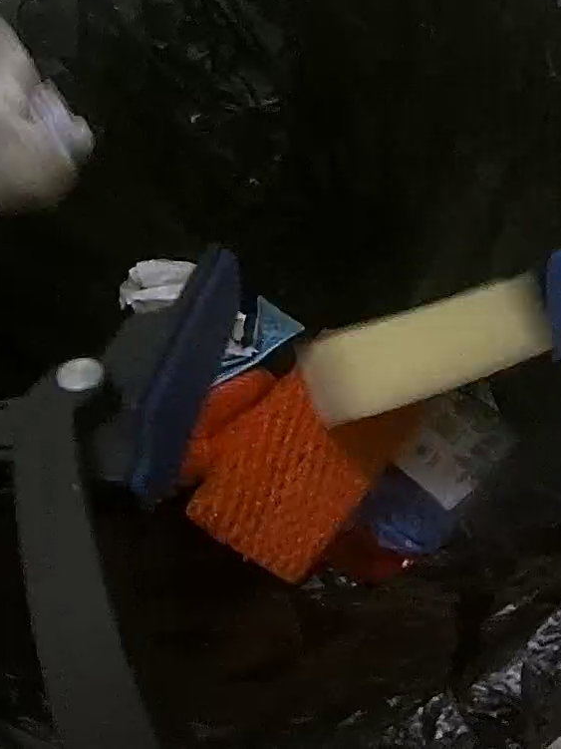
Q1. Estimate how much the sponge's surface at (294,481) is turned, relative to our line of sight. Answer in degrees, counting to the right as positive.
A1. 5

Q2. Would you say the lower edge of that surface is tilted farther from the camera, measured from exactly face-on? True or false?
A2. False

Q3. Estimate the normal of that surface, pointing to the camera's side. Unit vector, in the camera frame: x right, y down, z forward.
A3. x=0.07, y=-0.40, z=-0.91

